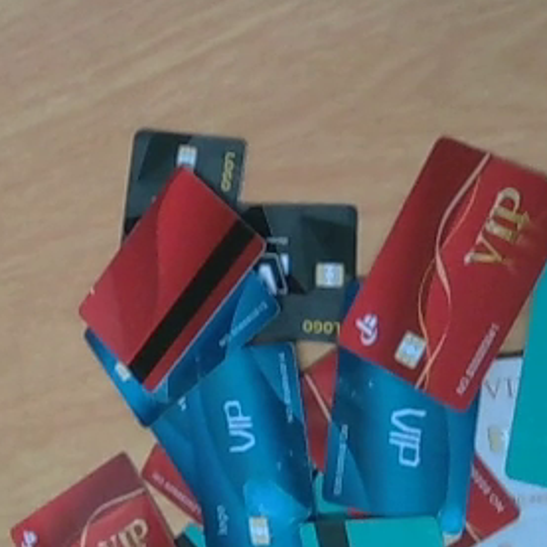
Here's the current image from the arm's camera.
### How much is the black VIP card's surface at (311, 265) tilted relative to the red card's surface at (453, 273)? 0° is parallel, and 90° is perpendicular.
2°

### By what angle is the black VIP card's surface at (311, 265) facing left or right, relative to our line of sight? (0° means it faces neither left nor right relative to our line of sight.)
19° left

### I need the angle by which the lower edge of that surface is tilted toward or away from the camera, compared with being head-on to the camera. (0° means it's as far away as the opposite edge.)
2° toward

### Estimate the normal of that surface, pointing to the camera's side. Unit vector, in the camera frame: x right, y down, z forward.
(-0.37, -0.02, -0.93)

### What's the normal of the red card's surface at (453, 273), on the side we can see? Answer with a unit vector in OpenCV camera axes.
(-0.40, -0.05, -0.92)

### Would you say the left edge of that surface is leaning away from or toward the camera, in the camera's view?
away

